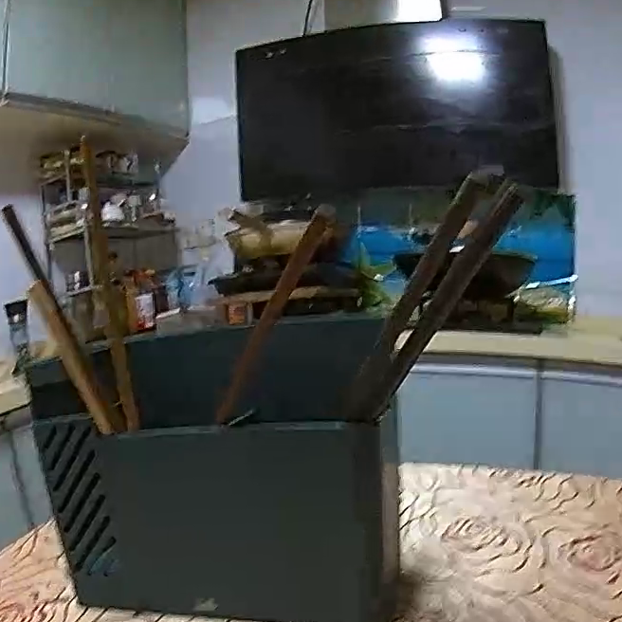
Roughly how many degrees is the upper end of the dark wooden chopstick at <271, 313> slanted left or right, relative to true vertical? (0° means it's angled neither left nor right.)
30° right

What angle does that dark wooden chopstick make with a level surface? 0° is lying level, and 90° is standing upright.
50°

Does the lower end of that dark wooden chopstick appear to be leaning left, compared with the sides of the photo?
yes

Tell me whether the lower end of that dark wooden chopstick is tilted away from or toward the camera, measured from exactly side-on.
away from the camera

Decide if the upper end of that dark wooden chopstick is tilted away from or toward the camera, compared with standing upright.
toward the camera

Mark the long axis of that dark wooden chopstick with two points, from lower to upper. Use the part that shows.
<218, 423> and <329, 206>

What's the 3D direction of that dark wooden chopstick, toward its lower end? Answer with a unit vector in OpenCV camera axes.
[-0.43, 0.80, 0.43]

